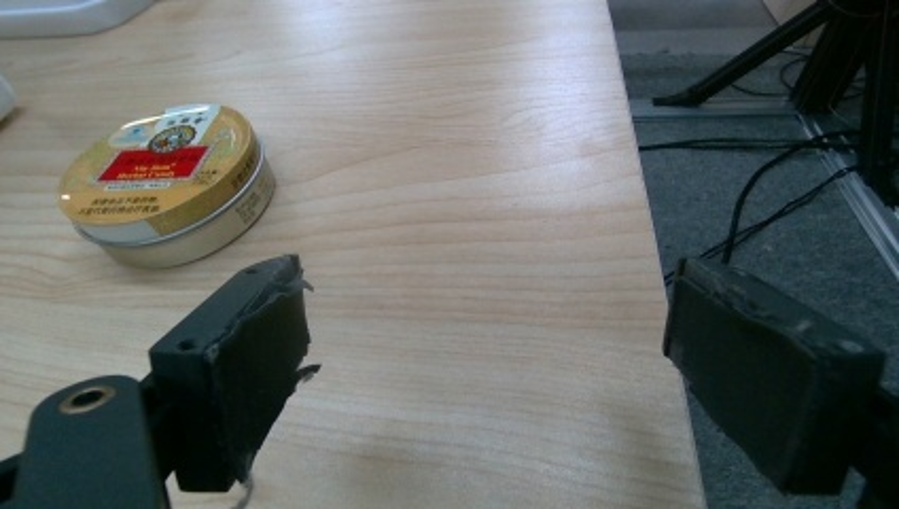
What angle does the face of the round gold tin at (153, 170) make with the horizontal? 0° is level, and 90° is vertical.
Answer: 1 deg
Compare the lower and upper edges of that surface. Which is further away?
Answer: the upper edge
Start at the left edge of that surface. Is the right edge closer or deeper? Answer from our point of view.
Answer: closer
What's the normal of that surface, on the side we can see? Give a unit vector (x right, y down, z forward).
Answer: [-0.10, -0.65, -0.76]
